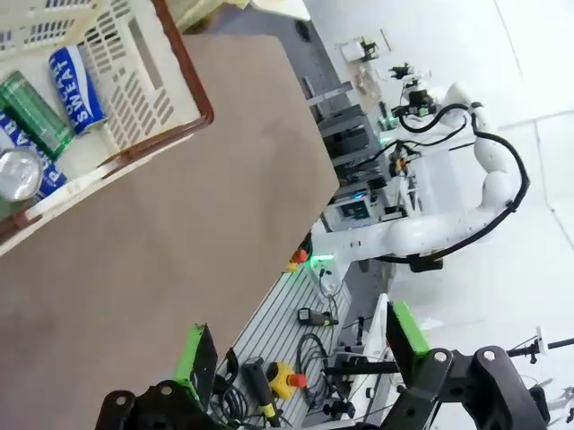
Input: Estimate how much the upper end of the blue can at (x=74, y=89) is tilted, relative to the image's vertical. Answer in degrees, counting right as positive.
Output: -21
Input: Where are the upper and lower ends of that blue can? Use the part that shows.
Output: (x=60, y=48) and (x=90, y=129)
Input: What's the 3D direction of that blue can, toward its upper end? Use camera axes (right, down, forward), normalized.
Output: x=-0.37, y=-0.87, z=-0.32
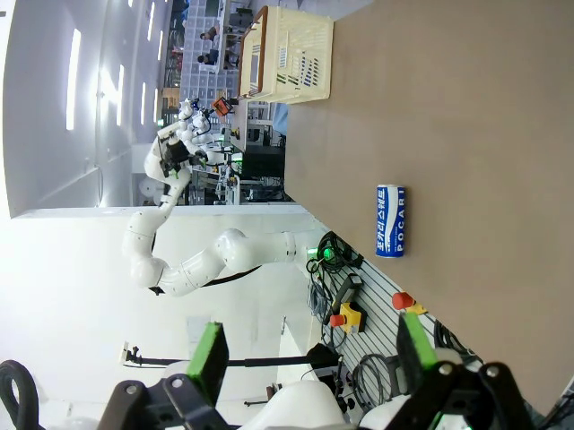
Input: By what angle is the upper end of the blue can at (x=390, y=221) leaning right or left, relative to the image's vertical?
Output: Right by 1°.
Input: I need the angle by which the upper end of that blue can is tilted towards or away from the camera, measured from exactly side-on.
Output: Towards by 4°.
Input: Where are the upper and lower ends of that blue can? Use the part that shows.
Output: (x=390, y=185) and (x=389, y=257)
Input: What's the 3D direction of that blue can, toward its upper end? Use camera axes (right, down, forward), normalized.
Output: x=-0.01, y=-1.00, z=-0.05
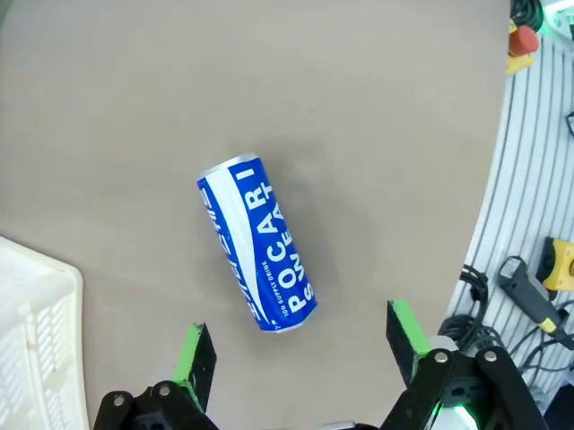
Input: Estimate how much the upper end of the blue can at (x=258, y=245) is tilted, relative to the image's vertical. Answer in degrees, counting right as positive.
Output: -21
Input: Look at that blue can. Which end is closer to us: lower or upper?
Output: Upper.
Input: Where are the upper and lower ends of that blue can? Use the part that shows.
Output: (x=227, y=160) and (x=291, y=329)
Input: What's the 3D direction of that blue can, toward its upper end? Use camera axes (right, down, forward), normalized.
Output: x=-0.33, y=-0.93, z=-0.13
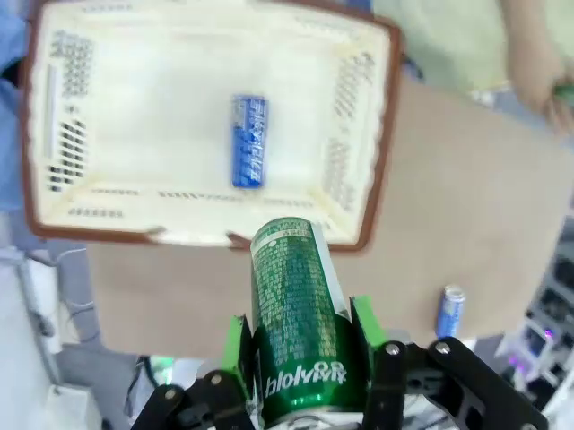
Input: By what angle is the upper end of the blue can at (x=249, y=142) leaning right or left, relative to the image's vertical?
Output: Right by 3°.
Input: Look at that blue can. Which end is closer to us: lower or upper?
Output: Upper.
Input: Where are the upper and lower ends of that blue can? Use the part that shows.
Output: (x=252, y=95) and (x=247, y=188)
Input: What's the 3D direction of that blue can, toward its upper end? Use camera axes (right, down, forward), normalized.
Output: x=0.08, y=-0.92, z=-0.39
